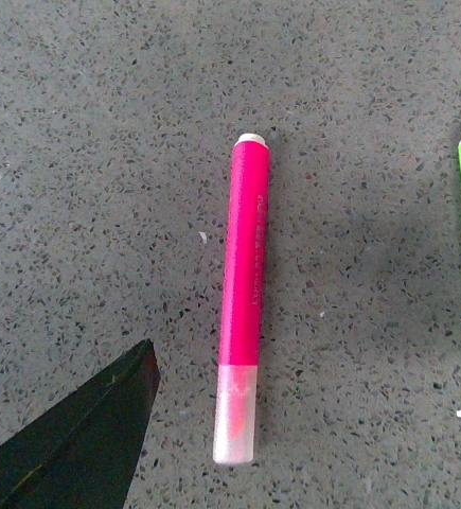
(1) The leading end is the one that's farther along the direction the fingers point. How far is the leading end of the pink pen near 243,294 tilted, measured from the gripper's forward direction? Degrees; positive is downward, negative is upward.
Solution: -48
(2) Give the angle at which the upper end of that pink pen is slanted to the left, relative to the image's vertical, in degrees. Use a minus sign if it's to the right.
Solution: -4
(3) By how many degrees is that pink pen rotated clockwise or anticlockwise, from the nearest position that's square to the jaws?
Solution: clockwise by 2 deg
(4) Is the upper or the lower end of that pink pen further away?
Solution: upper
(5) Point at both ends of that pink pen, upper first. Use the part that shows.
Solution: 254,134 and 231,464
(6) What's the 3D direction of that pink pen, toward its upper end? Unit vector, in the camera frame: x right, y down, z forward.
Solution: [0.07, -0.97, 0.22]
